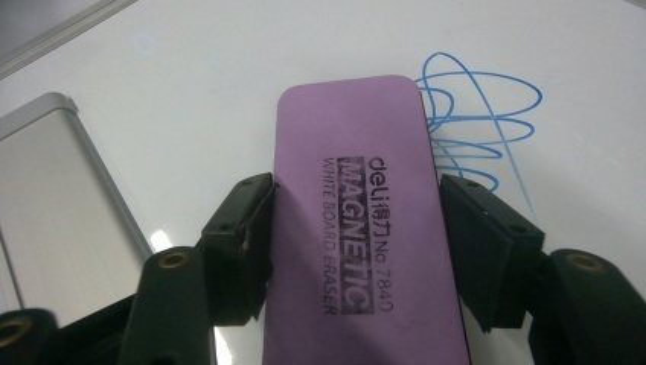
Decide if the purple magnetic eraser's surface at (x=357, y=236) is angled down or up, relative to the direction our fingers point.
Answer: Up.
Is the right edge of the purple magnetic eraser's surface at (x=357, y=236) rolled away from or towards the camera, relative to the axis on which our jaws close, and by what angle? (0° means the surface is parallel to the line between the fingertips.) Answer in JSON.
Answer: {"direction": "towards", "degrees": 6}
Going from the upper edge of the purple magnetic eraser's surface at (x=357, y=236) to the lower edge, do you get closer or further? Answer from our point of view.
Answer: Closer.
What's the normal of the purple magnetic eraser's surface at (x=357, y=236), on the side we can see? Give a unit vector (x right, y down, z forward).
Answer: x=-0.10, y=-0.35, z=-0.93
